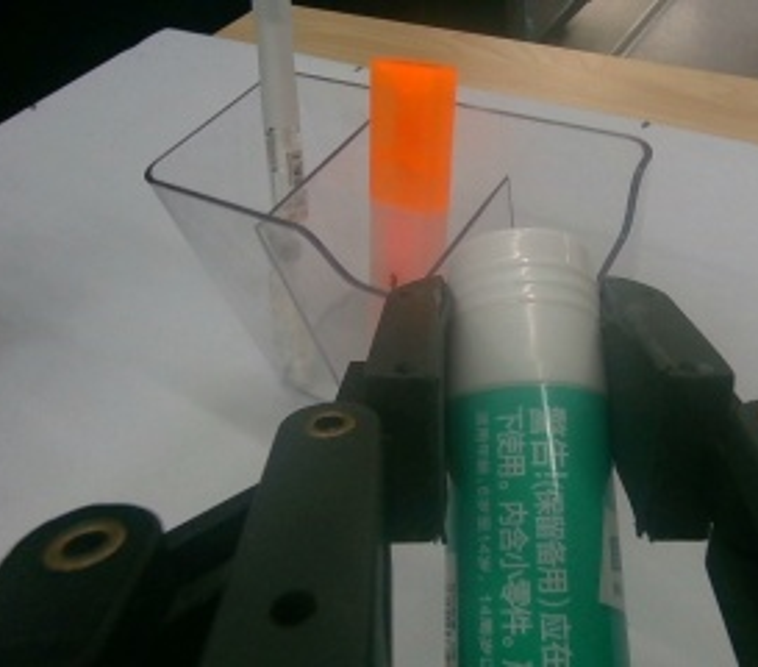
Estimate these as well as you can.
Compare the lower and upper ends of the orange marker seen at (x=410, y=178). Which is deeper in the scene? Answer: The lower end.
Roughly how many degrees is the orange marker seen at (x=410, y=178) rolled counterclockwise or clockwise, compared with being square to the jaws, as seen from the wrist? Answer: Clockwise by 6 degrees.
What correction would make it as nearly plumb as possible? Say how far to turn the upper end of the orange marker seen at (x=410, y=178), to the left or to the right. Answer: Turn it to the left by 16 degrees.
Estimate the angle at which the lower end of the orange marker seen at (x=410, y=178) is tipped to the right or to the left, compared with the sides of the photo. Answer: To the left by 3 degrees.
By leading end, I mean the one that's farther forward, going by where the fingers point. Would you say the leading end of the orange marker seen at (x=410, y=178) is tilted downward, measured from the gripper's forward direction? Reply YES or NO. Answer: YES
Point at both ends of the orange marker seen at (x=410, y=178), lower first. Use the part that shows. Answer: (x=405, y=286) and (x=417, y=61)
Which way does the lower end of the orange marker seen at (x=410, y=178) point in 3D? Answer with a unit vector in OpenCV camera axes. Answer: (-0.02, 0.82, 0.57)
